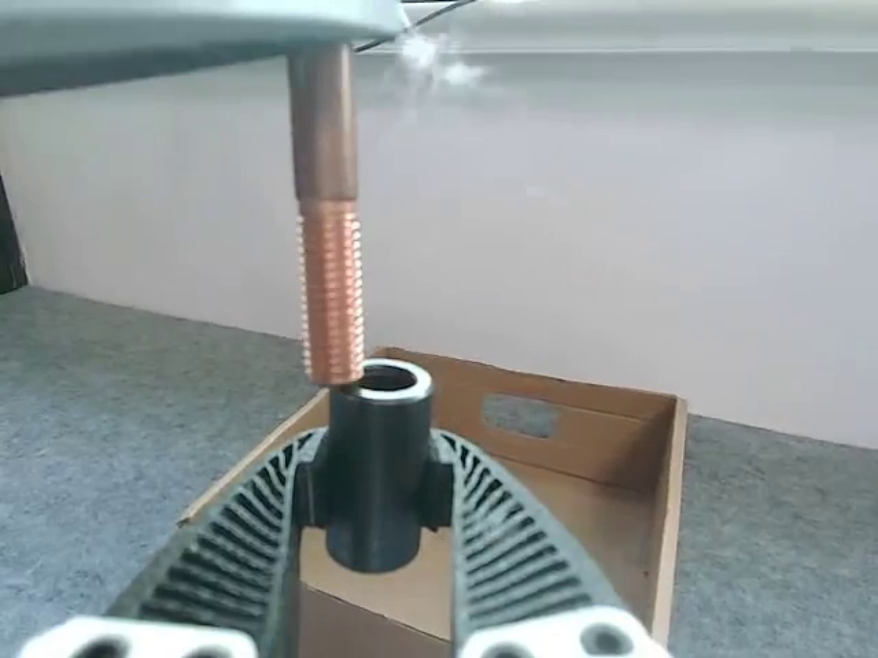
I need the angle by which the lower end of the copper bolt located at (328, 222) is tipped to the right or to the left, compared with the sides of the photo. to the right by 1°
